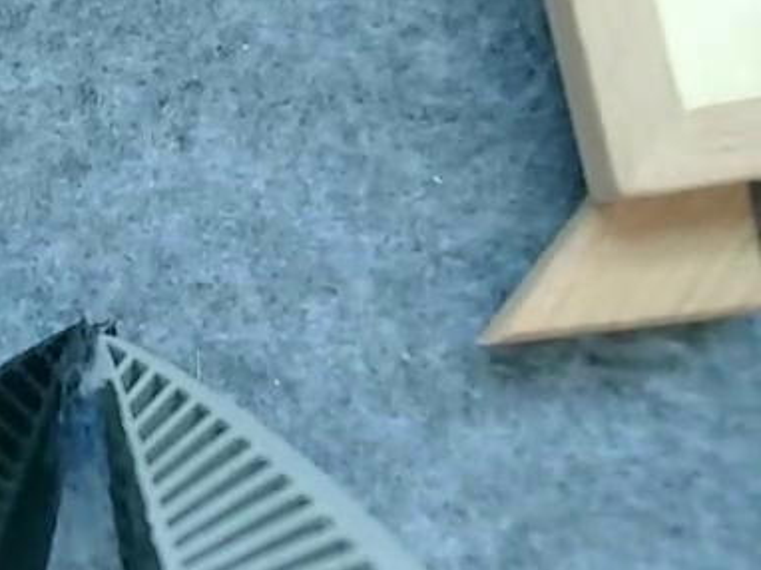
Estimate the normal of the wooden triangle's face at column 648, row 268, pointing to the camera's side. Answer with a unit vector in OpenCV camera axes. x=0.11, y=-0.04, z=-0.99
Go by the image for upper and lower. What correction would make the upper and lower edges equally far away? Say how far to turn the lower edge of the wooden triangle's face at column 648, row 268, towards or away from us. Turn it away from us by 4 degrees.
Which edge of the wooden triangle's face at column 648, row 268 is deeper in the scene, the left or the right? The right edge.
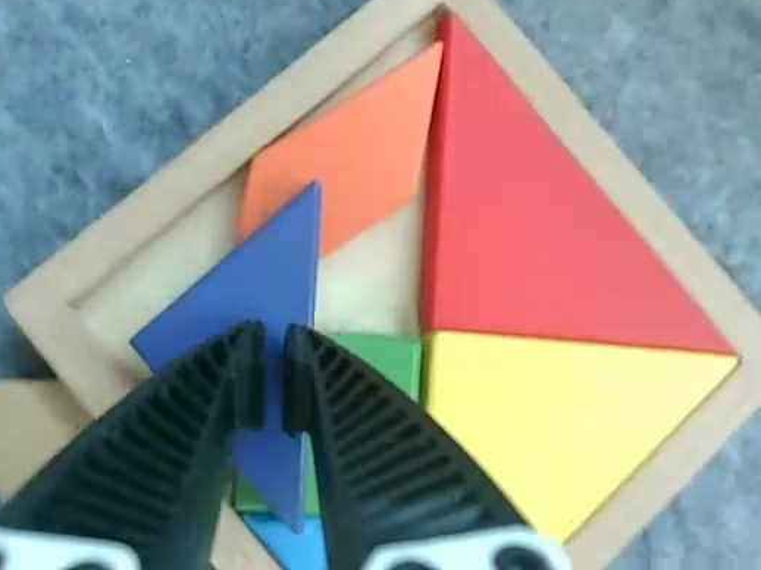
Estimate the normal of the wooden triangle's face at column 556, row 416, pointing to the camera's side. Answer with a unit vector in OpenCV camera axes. x=0.21, y=0.00, z=-0.98
